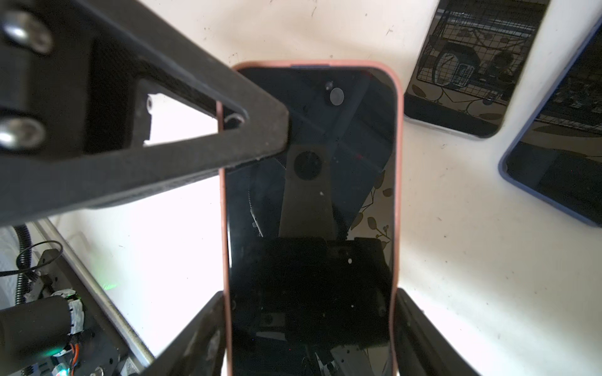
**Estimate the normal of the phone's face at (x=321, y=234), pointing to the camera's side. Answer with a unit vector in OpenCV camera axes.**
[-0.04, 0.07, -1.00]

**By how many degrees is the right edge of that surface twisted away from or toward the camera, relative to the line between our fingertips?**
Toward by 1 degree

